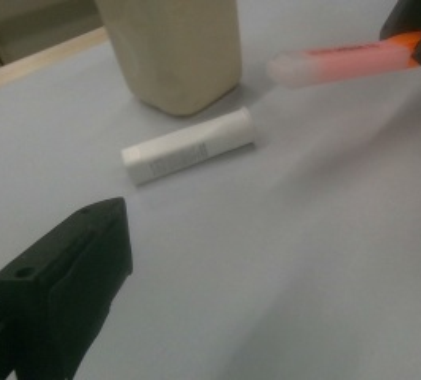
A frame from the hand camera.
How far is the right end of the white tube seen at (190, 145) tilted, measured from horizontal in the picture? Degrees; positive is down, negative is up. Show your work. Ends: right (252, 124); left (126, 168)
Result: -19
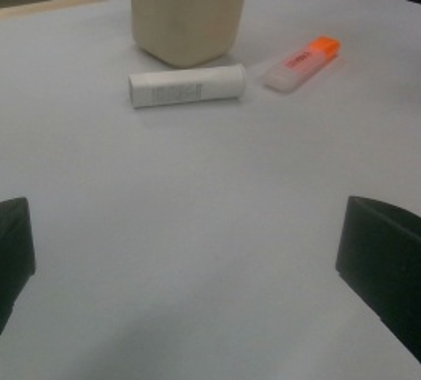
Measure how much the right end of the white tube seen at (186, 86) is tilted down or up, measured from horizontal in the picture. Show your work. Ends: right (244, 80); left (130, 92)
Result: up by 6°
